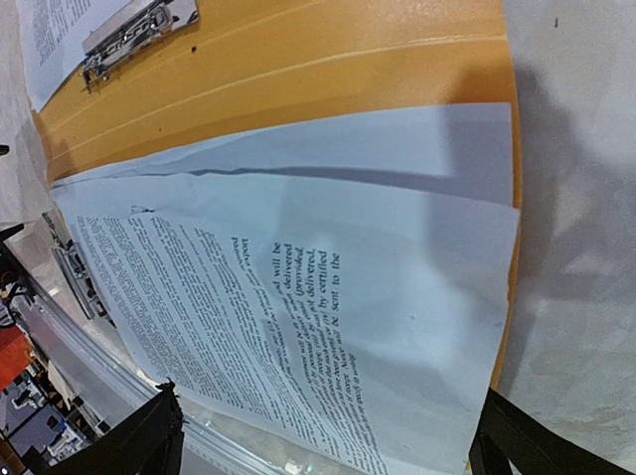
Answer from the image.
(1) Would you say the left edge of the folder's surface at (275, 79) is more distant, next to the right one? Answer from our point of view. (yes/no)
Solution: Yes.
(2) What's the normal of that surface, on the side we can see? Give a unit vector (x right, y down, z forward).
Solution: (-0.41, 0.42, -0.81)
